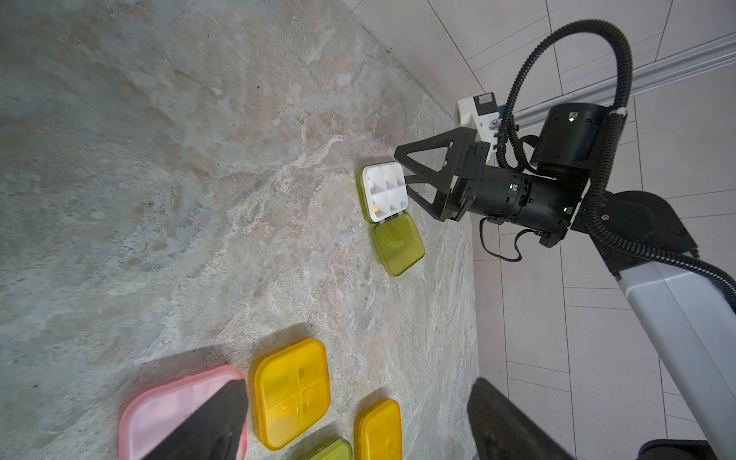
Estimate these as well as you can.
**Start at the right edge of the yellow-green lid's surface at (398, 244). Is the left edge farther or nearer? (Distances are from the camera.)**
nearer

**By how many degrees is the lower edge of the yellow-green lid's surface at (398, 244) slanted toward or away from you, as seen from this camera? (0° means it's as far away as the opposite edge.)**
0°

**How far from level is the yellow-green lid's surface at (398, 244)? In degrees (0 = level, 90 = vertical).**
11°

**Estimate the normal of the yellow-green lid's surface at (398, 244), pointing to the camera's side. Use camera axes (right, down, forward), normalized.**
(0.65, -0.04, -0.76)

